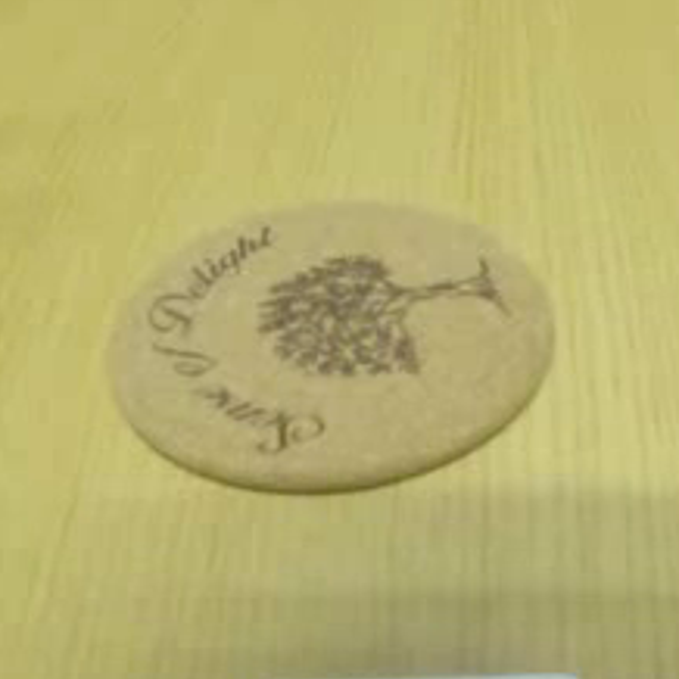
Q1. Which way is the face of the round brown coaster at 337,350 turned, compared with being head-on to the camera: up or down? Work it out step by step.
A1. Normal (right, down, forward): x=-0.08, y=-0.68, z=-0.73
Result: up

